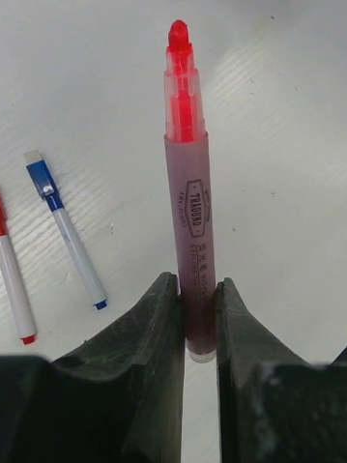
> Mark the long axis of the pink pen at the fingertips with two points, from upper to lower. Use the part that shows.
<177, 20> and <204, 362>
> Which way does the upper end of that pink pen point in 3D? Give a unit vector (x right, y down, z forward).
(-0.09, -0.87, -0.49)
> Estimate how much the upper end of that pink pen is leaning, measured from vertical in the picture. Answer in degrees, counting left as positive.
4
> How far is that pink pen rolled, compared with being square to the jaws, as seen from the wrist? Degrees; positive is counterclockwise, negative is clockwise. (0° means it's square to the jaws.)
2
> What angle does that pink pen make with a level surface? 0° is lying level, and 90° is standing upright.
31°.
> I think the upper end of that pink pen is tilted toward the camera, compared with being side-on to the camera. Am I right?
Yep.
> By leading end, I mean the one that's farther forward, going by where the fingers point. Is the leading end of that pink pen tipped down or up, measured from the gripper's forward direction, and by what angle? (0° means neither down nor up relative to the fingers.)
69° up.
